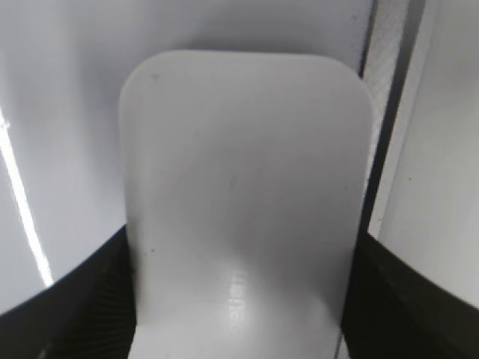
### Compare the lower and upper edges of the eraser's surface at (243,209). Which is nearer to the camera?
The upper edge

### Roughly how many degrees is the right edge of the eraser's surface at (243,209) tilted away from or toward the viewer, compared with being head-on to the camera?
0°

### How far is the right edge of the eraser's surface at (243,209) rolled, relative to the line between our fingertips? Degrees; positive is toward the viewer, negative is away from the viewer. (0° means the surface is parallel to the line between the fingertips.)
2

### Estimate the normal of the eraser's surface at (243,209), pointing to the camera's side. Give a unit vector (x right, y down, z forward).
[0.00, 0.29, -0.96]

